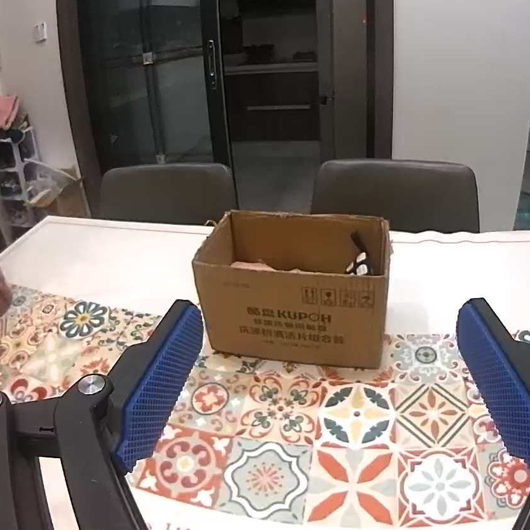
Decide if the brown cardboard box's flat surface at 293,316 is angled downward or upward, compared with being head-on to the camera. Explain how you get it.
Normal (right, down, forward): (-0.27, 0.56, -0.78)
Result: Down.
